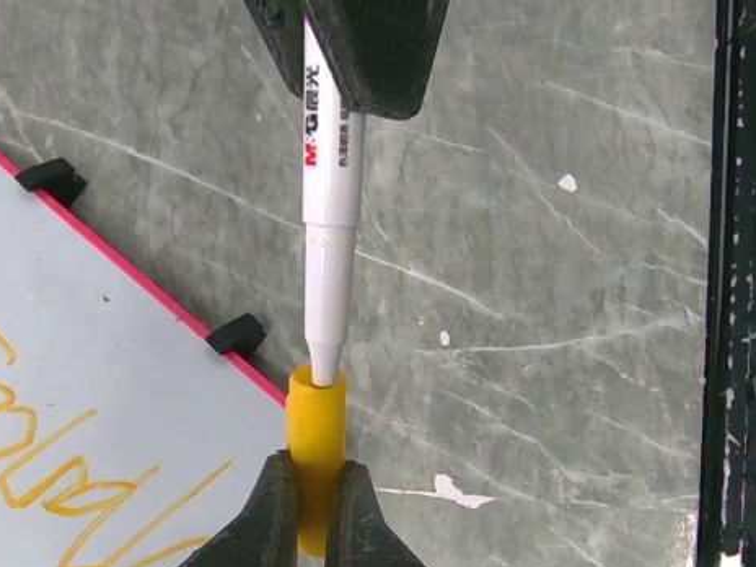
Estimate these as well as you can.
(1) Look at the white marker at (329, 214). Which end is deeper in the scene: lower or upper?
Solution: The lower end.
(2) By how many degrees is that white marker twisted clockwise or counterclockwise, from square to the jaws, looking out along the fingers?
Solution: 1 degree clockwise.
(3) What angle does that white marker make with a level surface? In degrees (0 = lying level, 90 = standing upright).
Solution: 30 degrees.
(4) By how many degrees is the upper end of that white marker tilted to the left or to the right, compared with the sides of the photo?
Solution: 1 degree to the right.
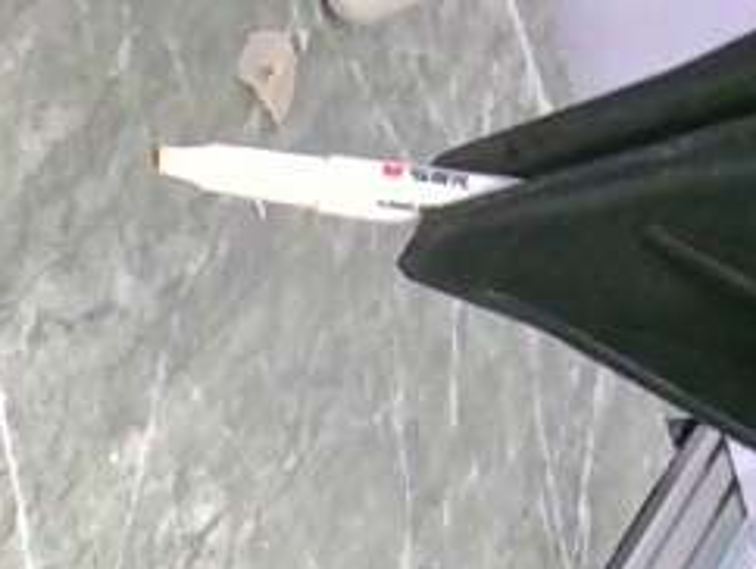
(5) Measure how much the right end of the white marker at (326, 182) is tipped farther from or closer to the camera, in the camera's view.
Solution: 7 degrees farther from the camera.
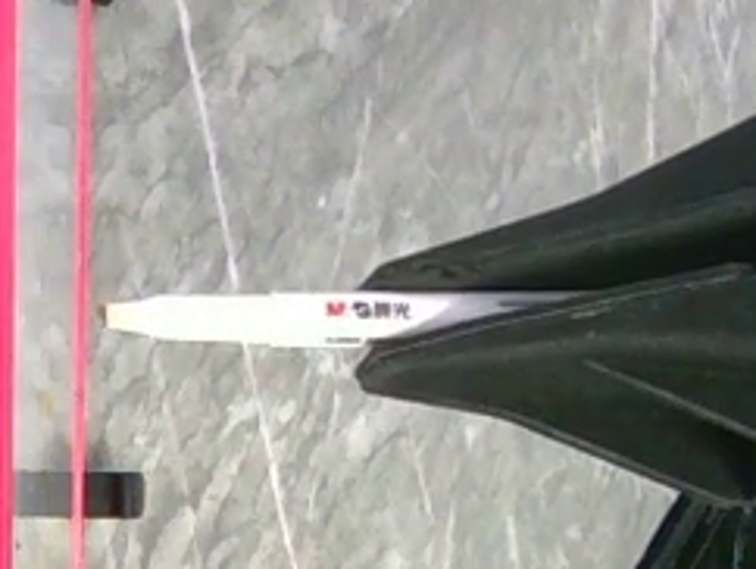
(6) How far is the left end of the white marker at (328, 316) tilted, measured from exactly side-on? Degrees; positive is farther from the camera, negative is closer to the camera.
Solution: -10
